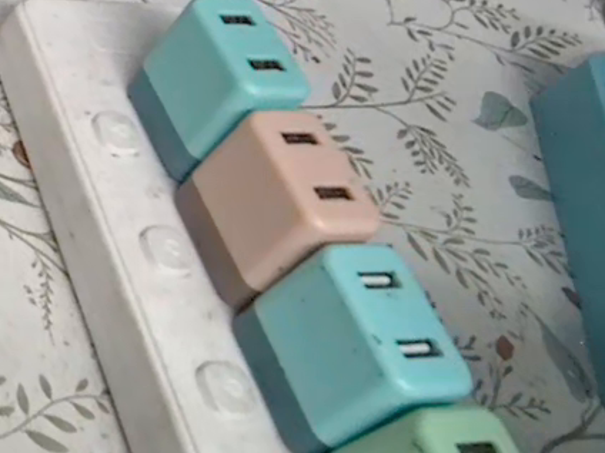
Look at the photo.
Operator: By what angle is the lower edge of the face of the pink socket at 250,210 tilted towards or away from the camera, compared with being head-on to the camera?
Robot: 2° away.
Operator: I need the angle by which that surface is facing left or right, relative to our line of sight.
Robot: 45° left.
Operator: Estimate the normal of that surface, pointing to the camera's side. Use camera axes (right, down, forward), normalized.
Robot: x=-0.68, y=0.03, z=-0.73
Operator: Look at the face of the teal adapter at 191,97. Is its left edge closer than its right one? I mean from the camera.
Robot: No.
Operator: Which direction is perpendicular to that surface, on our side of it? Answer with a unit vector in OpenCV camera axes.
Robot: x=-0.69, y=0.04, z=-0.72
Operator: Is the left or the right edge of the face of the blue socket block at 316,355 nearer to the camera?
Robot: Right.
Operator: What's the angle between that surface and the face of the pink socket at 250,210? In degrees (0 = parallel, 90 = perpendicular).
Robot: 2°.
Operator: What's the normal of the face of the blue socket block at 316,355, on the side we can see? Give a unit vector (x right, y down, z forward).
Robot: x=-0.69, y=0.01, z=-0.73
